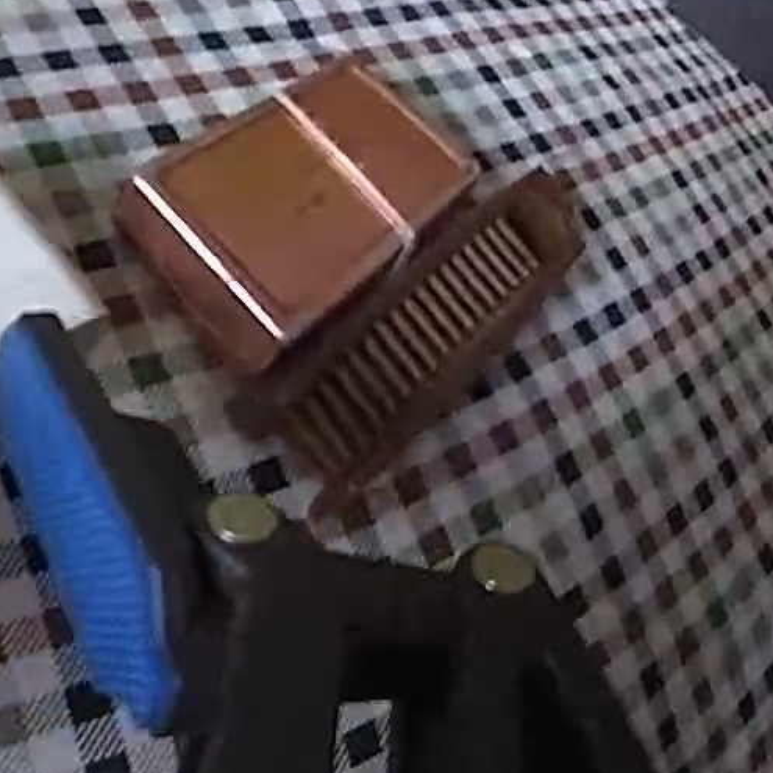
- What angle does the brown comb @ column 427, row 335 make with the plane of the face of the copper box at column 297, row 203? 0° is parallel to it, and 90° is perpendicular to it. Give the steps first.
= Ends: lower column 274, row 476; upper column 564, row 180
Axis, upper to lower (right, down, forward): x=-0.55, y=0.49, z=-0.68
Other normal: x=0.49, y=-0.49, z=-0.72
Result: 1 deg
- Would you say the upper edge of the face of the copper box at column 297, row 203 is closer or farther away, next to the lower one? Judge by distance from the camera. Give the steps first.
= Normal (right, down, forward): x=0.49, y=-0.49, z=-0.72
Result: Farther away
